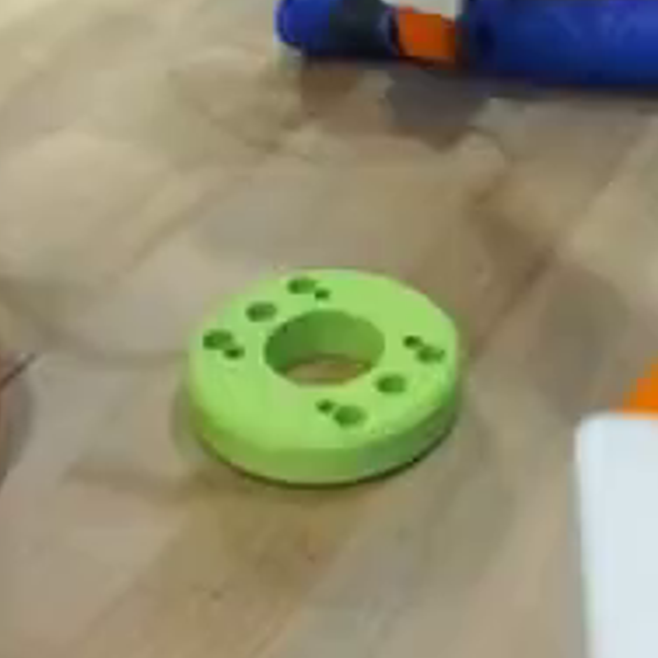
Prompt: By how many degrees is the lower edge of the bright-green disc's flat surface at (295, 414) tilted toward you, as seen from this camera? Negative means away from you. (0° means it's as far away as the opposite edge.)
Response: 47

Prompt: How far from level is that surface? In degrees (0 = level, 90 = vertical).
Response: 1°.

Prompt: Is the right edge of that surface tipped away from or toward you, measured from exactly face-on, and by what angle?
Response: Toward by 6°.

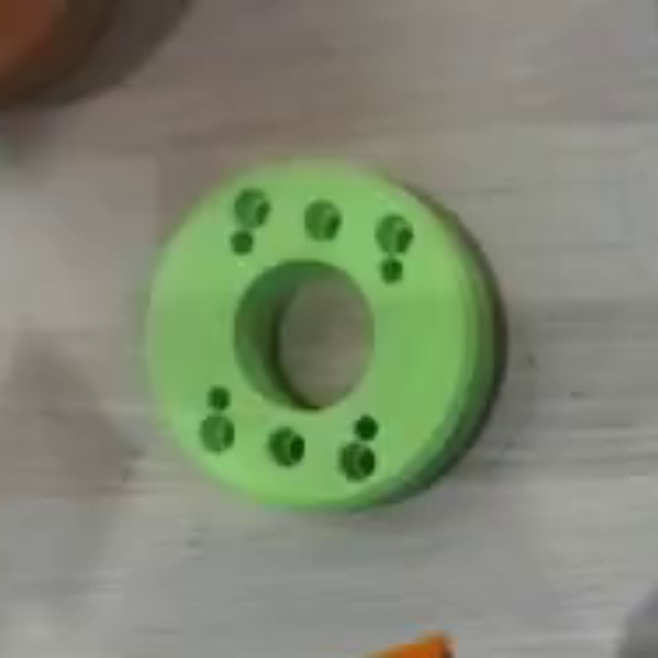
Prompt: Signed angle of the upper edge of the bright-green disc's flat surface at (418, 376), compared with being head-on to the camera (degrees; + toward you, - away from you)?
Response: -6

